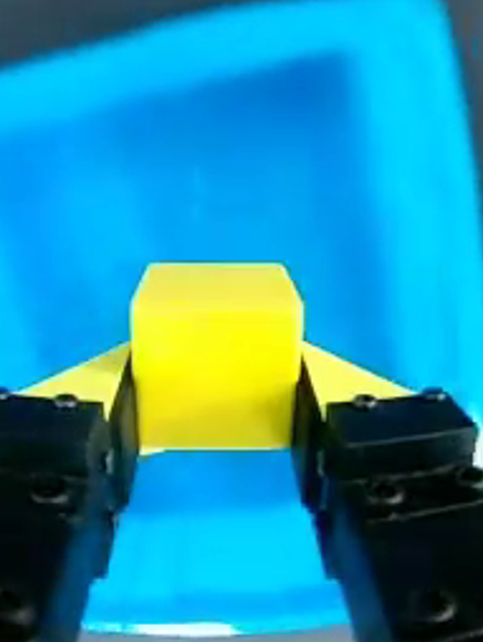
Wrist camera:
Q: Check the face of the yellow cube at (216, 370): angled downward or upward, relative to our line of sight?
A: Downward.
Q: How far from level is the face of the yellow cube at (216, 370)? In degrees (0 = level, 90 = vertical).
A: 7°.
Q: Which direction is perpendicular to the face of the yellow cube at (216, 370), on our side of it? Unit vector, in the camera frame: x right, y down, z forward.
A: x=0.03, y=0.38, z=-0.93
